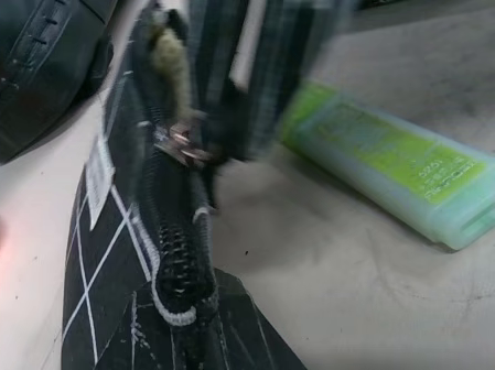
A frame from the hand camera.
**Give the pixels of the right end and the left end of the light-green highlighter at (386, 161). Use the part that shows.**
(494, 227) and (292, 104)

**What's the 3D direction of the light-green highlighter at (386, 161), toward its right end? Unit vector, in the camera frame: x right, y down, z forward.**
[0.40, 0.44, -0.80]

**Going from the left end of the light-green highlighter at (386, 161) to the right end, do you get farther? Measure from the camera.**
Nope

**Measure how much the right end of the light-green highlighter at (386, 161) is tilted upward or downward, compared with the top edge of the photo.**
Down by 31 deg

